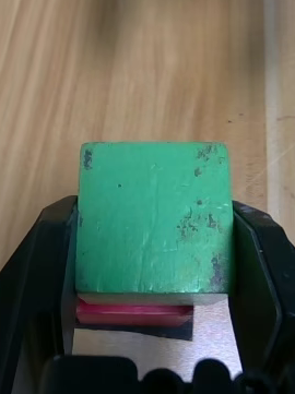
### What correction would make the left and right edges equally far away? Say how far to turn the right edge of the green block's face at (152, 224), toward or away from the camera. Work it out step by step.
Normal (right, down, forward): [0.04, -0.29, -0.96]
Result: Turn it toward the camera by 3°

